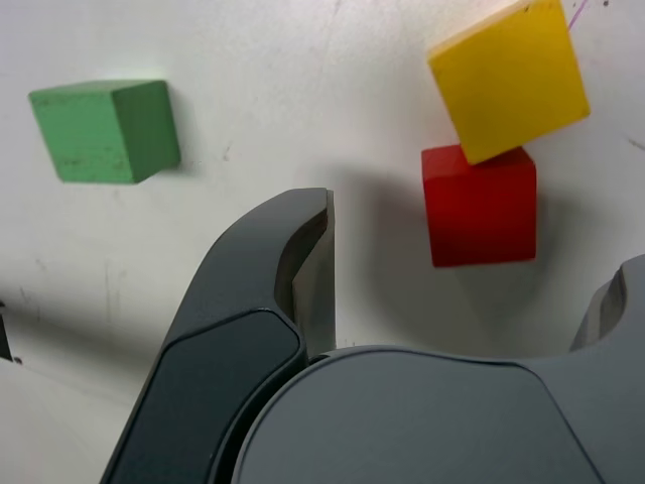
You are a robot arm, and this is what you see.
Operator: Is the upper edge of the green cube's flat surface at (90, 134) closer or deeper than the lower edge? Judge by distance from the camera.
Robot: closer
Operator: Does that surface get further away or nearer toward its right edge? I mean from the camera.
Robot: nearer
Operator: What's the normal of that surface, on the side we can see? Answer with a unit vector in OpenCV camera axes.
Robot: x=-0.11, y=0.45, z=-0.88
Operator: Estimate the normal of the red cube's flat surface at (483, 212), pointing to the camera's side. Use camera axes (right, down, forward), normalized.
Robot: x=-0.20, y=0.45, z=-0.87
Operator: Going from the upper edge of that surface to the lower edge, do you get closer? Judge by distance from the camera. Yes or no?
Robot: no
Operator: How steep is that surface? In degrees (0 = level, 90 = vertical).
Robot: 2°
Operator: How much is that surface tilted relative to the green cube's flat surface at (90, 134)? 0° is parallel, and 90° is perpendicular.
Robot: 5°
